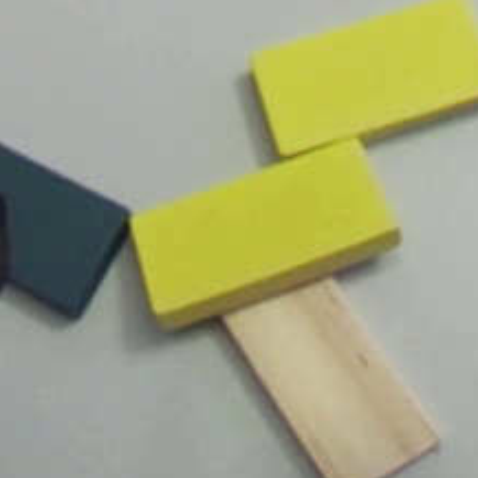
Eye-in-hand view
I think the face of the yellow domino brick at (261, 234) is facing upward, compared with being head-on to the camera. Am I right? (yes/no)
yes
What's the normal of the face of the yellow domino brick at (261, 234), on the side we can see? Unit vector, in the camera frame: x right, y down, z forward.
x=-0.18, y=-0.44, z=-0.88
